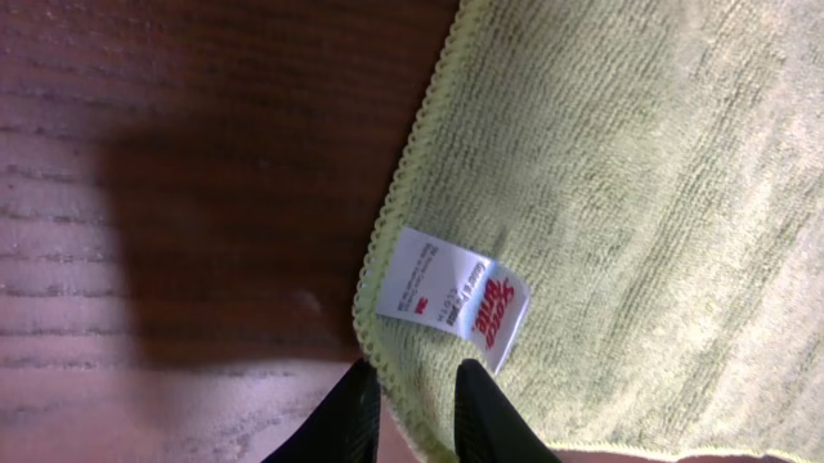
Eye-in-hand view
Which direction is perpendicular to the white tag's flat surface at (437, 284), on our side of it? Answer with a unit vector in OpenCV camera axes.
x=0.31, y=0.28, z=-0.91
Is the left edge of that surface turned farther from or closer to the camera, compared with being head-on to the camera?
closer to the camera
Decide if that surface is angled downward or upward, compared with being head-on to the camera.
downward
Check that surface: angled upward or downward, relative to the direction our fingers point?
upward
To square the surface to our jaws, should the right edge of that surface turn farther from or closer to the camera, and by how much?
turn it closer to the camera by 19°
